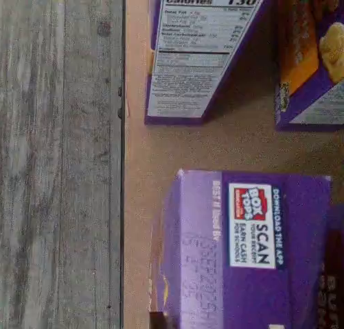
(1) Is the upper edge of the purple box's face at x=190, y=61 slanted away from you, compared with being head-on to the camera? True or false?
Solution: false
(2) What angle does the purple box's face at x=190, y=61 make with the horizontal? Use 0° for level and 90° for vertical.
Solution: 90°
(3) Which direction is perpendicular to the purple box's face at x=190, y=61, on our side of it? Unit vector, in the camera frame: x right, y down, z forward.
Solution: x=-0.01, y=0.98, z=-0.20
